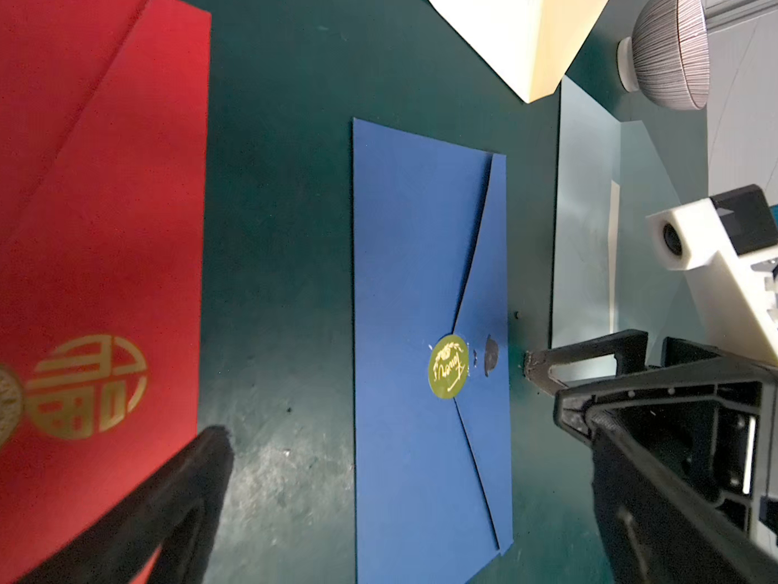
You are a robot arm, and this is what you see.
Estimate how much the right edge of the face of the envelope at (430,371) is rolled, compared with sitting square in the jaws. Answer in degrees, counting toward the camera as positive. -41
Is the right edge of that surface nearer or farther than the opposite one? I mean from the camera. Farther
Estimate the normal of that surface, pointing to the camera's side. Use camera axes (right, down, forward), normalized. [0.61, 0.06, -0.79]
